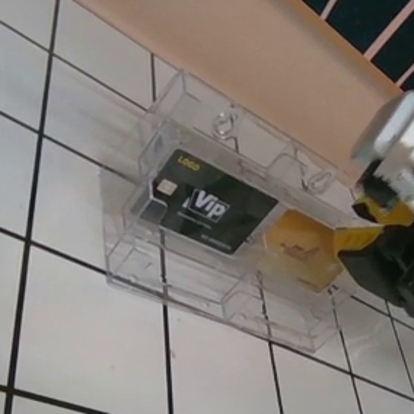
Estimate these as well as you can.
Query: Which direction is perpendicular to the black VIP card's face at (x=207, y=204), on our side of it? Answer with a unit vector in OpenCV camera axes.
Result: x=0.27, y=0.57, z=-0.78
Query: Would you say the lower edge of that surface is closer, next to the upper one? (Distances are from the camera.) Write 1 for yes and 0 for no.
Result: 0
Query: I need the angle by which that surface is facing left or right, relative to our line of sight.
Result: Right by 19°.
